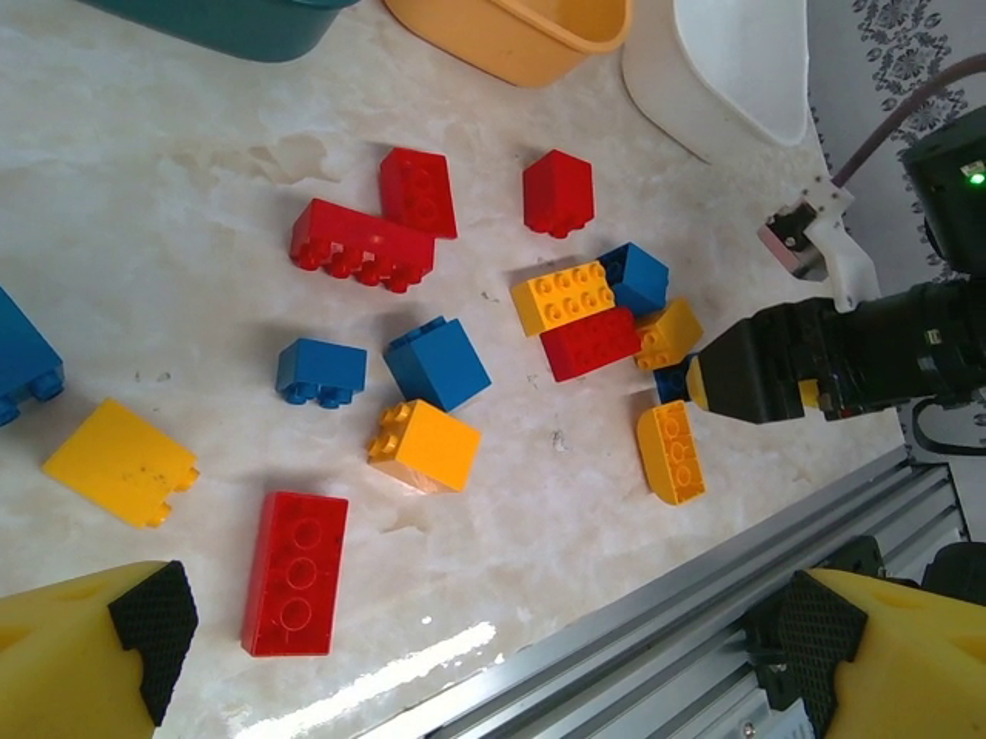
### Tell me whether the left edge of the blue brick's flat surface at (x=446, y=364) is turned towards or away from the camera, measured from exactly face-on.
towards

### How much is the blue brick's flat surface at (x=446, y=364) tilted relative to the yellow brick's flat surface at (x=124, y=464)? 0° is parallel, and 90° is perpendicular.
0 deg

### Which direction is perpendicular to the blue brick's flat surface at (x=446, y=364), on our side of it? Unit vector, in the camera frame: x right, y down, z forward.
[0.56, -0.19, -0.81]

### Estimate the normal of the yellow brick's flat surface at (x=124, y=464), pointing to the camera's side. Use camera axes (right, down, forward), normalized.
[0.56, -0.19, -0.81]

